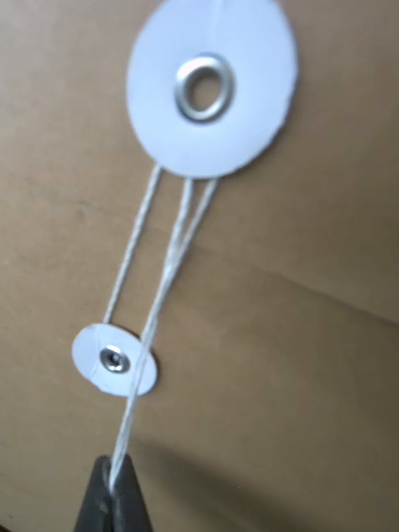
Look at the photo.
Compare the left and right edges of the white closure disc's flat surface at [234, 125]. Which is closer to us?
right

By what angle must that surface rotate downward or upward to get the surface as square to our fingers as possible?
turn it up by 4°

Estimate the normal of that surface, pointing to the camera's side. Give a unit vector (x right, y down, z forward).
(-0.25, 0.39, -0.88)

